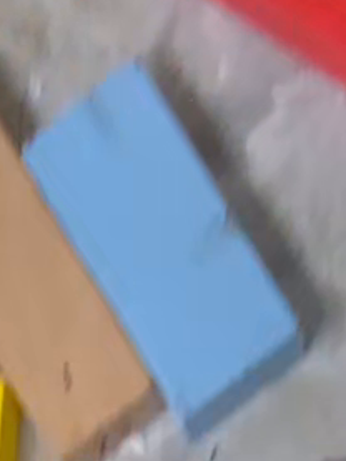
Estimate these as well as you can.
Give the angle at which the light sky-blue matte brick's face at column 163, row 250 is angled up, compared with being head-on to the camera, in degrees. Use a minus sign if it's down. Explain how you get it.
Normal (right, down, forward): x=-0.14, y=-0.42, z=-0.90
Result: 24
